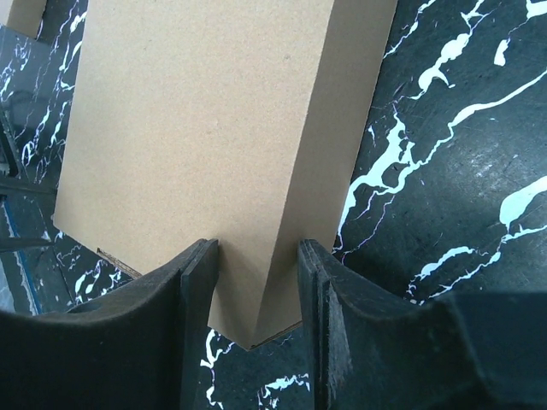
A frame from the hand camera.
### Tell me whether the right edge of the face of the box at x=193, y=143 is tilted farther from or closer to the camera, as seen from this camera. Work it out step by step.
Normal (right, down, forward): x=-0.55, y=-0.03, z=-0.84
Result: closer to the camera

